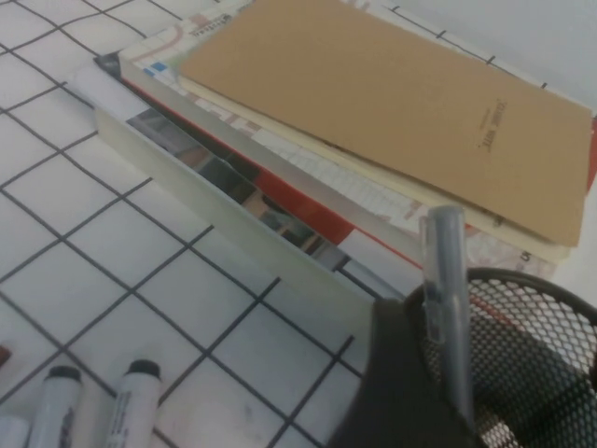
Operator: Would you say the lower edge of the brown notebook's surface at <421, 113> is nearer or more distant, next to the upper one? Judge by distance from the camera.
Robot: nearer
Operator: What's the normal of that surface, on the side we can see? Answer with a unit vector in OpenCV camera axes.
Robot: (0.19, -0.66, -0.73)
